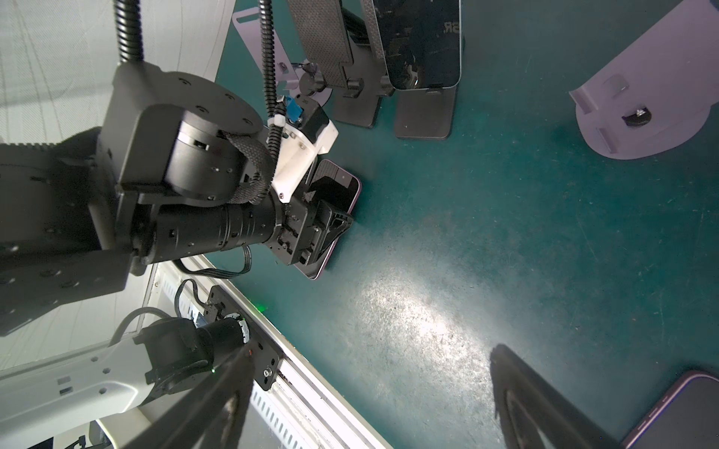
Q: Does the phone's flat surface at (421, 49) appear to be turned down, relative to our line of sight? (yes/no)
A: yes
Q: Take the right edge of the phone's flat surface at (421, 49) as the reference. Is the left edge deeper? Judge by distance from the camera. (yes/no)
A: yes
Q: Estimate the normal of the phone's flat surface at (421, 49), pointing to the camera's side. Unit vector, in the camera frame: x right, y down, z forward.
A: [-0.41, 0.80, -0.44]
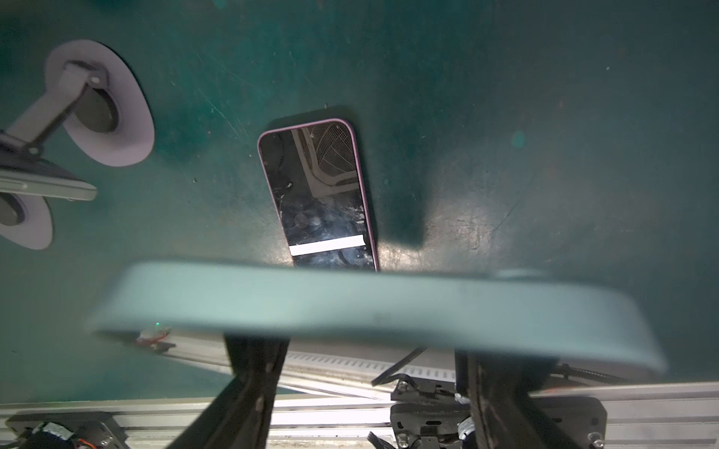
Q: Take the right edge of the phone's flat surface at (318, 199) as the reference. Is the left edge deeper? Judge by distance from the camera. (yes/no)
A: yes
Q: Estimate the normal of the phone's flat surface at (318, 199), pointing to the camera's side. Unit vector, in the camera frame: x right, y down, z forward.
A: [-0.21, 0.42, -0.88]
